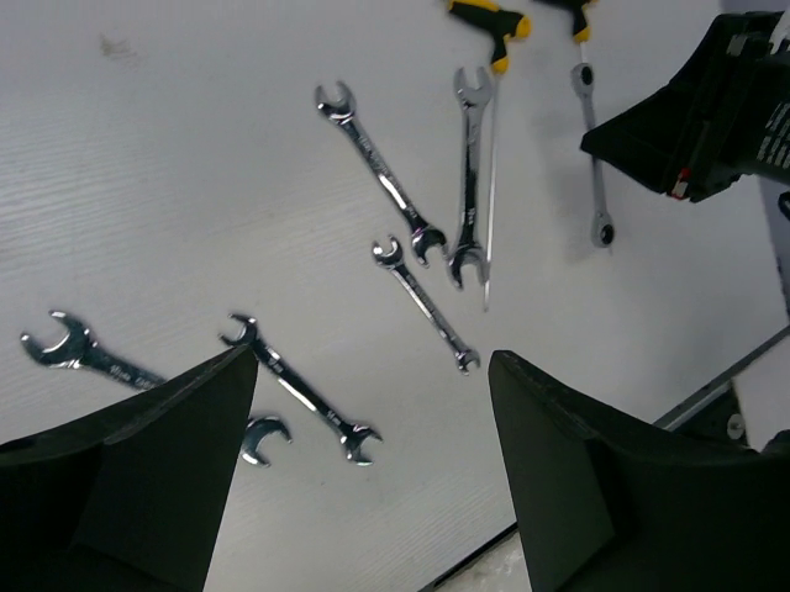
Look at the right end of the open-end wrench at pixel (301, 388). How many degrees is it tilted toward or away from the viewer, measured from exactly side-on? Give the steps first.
Ends: right (375, 459); left (228, 316)
Axis, left to right (right, down, forward): (0.63, 0.72, 0.29)
Result: 18° away from the viewer
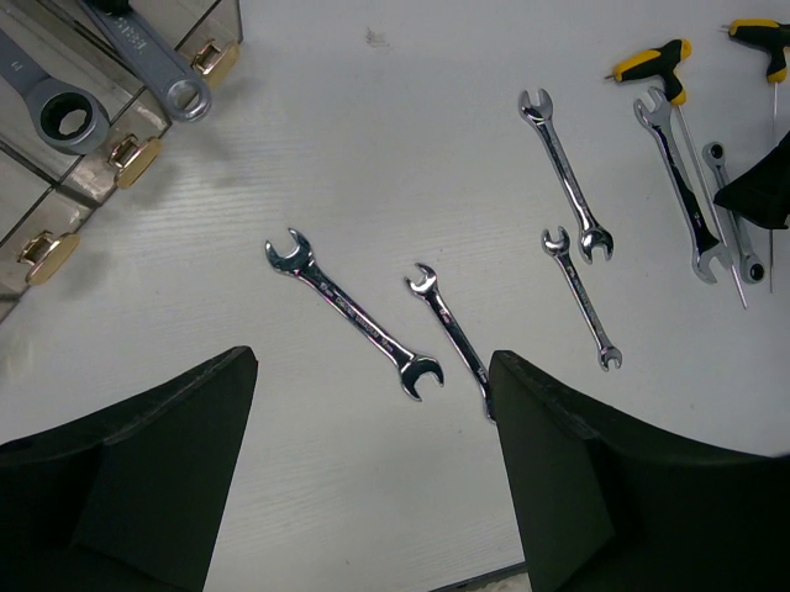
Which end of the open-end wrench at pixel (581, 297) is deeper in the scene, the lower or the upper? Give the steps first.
Ends: upper (548, 228); lower (616, 368)
Axis, lower to upper (right, down, forward): (-0.47, -0.88, -0.10)
Result: The lower end
